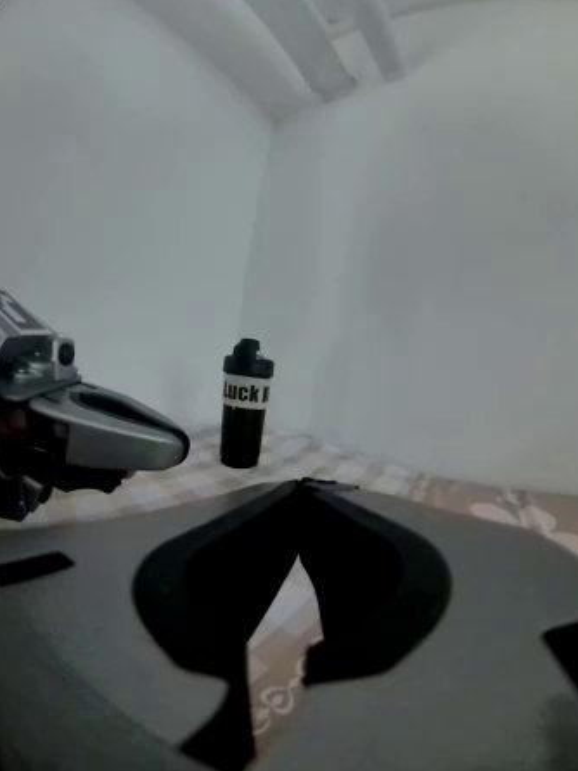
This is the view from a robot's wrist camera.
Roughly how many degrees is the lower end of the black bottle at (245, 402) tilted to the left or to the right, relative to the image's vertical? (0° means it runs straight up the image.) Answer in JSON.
{"direction": "left", "degrees": 7}
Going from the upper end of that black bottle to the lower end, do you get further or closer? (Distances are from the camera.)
further
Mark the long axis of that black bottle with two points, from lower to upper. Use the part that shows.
(237, 468) and (253, 339)
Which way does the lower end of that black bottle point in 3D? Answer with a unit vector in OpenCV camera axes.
(-0.14, 0.98, 0.15)
